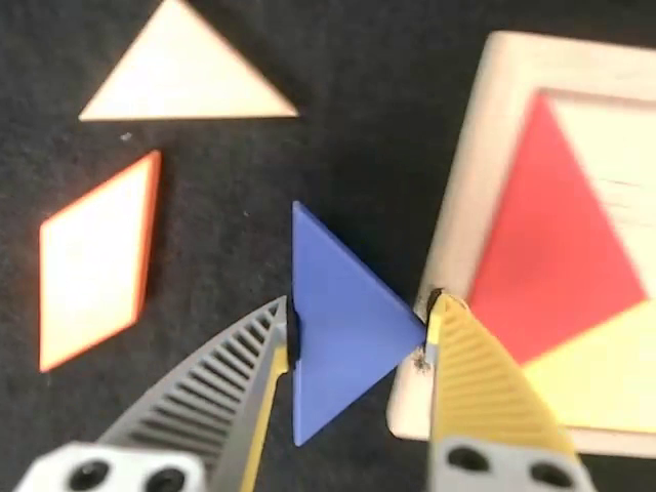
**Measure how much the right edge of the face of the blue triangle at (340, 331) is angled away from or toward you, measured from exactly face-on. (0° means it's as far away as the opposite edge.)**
0°

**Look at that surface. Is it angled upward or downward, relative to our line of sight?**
down

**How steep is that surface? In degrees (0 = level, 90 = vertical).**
7°

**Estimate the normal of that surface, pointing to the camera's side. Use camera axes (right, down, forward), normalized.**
x=-0.03, y=0.37, z=-0.93

